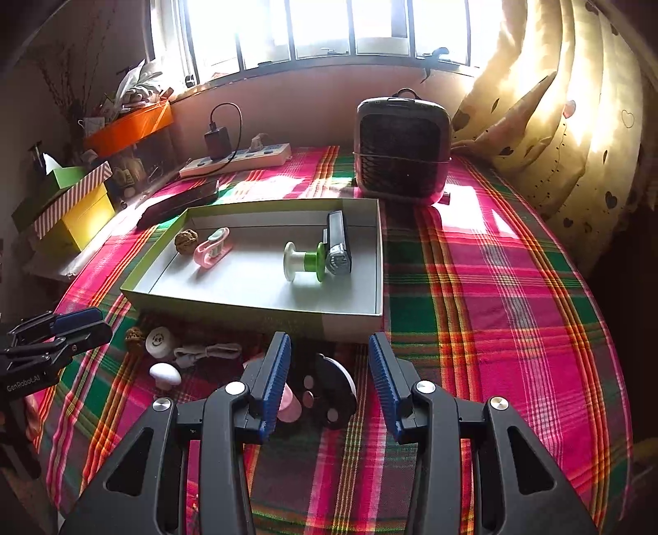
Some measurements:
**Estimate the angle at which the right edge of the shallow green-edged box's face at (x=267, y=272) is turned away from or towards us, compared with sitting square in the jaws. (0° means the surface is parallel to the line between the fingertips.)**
5 degrees towards

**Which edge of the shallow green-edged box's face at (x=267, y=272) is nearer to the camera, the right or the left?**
Right

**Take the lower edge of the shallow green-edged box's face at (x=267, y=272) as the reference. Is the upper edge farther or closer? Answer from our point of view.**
Farther

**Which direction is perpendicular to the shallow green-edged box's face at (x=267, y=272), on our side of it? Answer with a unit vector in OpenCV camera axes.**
[-0.08, -0.71, -0.70]

